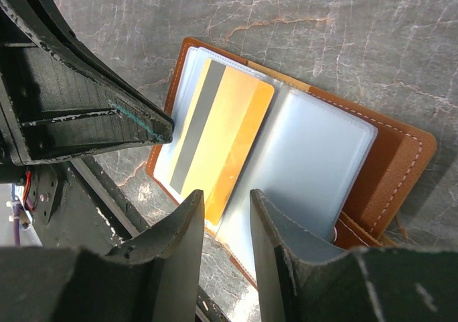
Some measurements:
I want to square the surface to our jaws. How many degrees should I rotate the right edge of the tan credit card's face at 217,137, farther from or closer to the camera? Turn it 41 deg farther from the camera
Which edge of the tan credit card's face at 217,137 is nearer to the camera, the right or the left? Right
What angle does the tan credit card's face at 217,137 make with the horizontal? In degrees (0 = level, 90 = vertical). 4 deg
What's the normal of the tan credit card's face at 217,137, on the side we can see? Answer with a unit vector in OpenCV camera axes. [-0.66, 0.01, -0.75]
